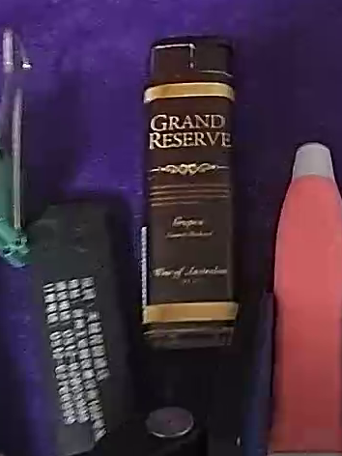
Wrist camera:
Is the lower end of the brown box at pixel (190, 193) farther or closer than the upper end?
closer

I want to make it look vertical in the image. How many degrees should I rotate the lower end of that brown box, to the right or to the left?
turn it to the left by 3°

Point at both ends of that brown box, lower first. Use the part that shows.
(201, 348) and (185, 38)

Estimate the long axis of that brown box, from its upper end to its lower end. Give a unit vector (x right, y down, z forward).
[0.04, 0.95, -0.32]

